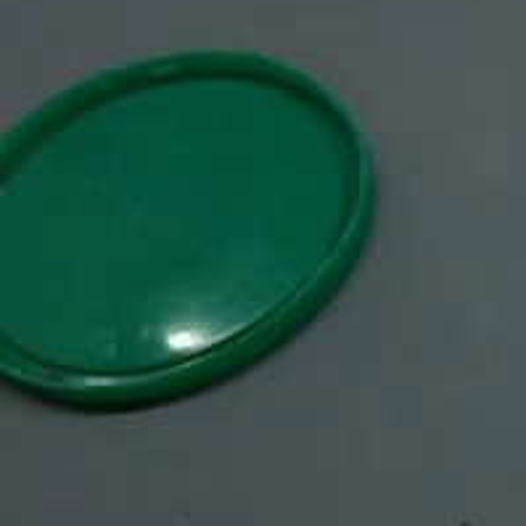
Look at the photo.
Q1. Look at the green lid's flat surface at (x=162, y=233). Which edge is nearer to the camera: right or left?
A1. right

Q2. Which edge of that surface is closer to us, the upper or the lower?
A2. lower

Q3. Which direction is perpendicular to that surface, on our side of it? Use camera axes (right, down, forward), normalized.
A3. (-0.34, -0.58, -0.74)

